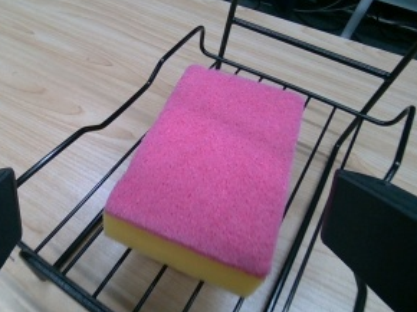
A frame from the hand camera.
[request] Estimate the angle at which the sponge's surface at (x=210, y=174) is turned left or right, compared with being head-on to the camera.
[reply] right by 14°
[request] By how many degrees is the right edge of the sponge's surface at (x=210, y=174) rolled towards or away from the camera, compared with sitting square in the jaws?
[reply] away from the camera by 1°
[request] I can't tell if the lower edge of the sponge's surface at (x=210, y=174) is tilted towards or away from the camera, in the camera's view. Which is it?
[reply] towards the camera
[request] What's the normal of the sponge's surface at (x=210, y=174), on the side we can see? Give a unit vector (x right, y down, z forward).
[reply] x=0.19, y=-0.62, z=-0.76
